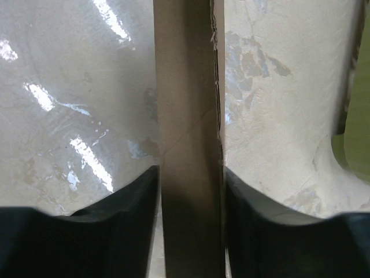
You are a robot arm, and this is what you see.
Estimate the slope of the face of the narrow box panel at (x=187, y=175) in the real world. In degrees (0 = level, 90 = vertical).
24 deg.
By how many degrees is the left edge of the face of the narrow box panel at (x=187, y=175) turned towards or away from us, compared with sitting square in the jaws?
10 deg away from us.
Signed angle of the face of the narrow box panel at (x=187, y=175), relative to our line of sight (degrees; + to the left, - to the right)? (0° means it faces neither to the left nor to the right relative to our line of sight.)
11
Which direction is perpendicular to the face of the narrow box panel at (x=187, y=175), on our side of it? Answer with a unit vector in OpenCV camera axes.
(-0.19, 0.04, -0.98)
